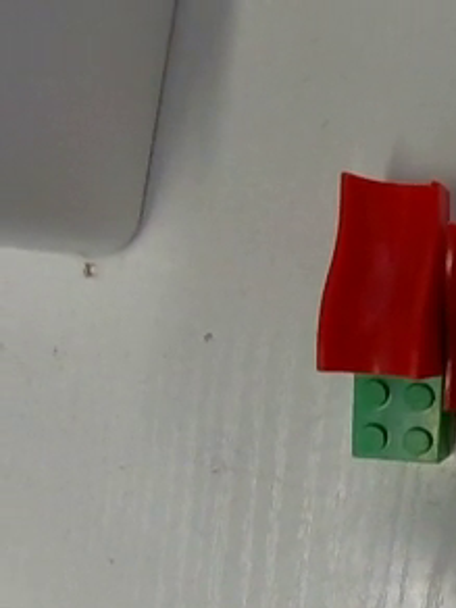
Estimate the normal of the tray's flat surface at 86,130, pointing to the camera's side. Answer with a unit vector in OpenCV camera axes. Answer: [0.90, 0.23, -0.38]
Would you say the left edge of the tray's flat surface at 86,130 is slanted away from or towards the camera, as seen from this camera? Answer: towards
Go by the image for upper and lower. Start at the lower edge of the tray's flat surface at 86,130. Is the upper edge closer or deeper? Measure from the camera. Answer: closer
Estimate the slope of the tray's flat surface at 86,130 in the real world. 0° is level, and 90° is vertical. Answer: 89°
